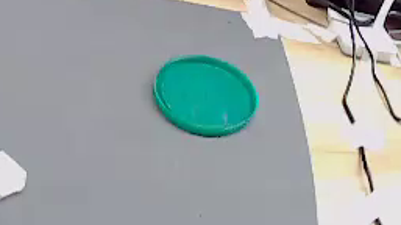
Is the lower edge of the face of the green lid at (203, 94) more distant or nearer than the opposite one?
nearer
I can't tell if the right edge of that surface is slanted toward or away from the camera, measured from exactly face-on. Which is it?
away
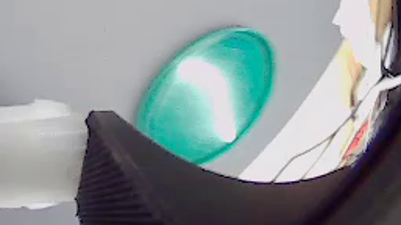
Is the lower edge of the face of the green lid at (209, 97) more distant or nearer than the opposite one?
more distant
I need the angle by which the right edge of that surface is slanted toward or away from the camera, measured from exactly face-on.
away by 32 degrees
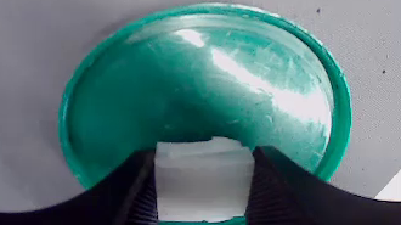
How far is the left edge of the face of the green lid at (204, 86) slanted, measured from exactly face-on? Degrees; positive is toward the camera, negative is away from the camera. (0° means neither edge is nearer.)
3
